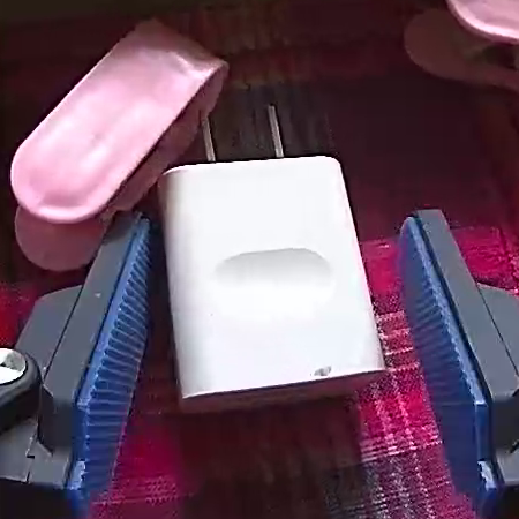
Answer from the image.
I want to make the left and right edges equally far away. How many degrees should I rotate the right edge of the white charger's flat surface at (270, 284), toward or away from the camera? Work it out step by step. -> Normal (right, down, forward): (0.10, -0.31, -0.95)
Result: turn it 7 degrees toward the camera
